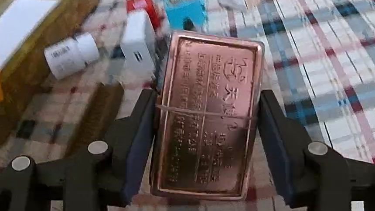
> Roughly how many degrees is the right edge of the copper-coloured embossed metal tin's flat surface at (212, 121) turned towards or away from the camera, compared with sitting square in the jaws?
away by 3°
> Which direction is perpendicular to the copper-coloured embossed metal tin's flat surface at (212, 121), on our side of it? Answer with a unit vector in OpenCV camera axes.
x=-0.01, y=-0.01, z=-1.00
